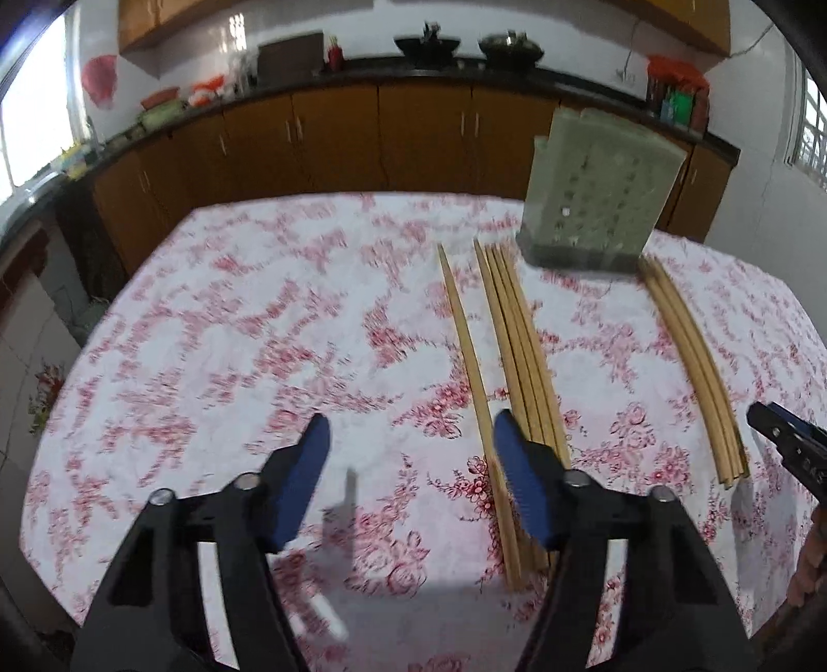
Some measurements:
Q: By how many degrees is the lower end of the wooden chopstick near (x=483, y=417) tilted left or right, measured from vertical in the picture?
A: right by 13°
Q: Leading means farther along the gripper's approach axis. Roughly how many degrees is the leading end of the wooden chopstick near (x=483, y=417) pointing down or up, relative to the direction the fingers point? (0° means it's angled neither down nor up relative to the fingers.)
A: up by 33°
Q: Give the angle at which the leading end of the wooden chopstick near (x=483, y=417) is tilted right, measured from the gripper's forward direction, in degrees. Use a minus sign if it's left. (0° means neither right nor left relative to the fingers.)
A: -6
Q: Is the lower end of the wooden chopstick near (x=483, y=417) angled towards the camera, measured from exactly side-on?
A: yep
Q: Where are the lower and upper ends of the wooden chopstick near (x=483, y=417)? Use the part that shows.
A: (x=516, y=590) and (x=439, y=244)
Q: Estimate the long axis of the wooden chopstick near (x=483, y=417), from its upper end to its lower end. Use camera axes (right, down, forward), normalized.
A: (0.09, 0.75, -0.66)
